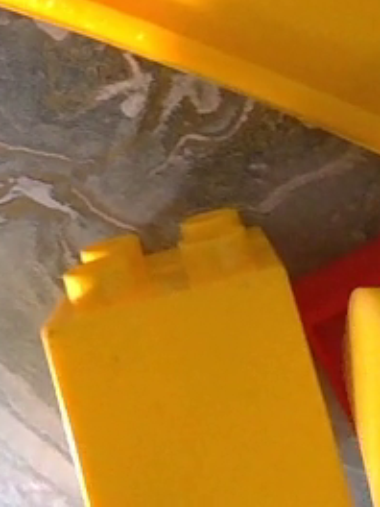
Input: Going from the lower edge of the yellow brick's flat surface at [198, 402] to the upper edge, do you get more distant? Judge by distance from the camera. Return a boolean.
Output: false
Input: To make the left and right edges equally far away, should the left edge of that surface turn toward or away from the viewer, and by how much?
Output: 0°
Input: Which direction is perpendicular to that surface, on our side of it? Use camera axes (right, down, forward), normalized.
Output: x=0.00, y=0.18, z=-0.98
